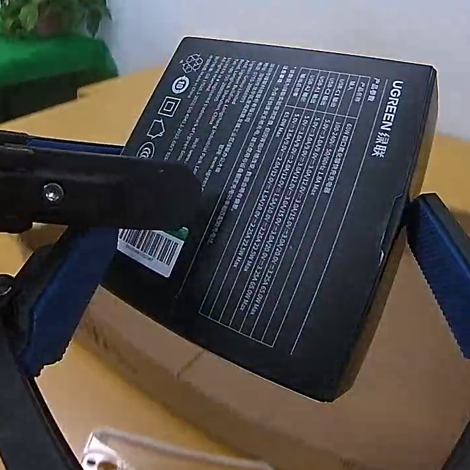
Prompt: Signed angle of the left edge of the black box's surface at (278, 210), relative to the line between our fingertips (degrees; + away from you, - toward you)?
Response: 19

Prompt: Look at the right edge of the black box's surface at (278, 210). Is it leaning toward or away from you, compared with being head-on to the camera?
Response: toward me

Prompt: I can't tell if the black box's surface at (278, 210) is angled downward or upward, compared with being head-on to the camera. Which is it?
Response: upward

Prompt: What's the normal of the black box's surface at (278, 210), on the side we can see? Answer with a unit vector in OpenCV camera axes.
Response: (-0.37, -0.16, -0.92)

